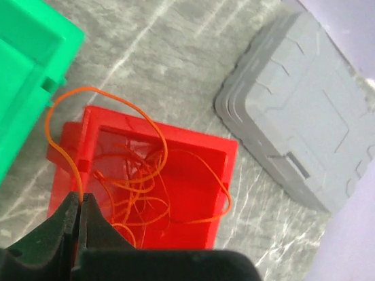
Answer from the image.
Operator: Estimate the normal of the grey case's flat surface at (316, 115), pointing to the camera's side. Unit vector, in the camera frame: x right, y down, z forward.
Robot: (0.62, 0.10, -0.78)
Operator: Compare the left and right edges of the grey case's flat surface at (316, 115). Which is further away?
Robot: right
